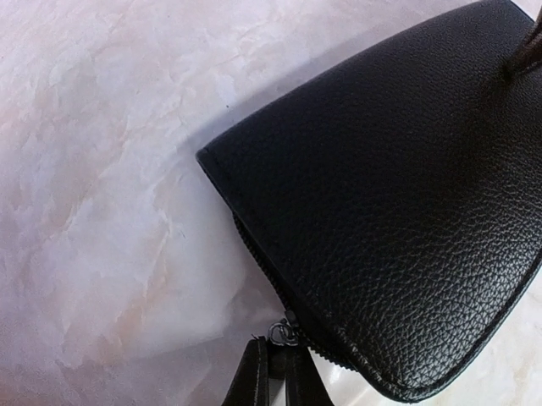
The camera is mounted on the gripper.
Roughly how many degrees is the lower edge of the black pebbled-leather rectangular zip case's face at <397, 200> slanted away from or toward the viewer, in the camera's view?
20 deg toward the viewer
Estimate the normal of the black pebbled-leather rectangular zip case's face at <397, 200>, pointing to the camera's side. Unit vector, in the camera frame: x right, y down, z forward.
(-0.07, -0.31, -0.95)
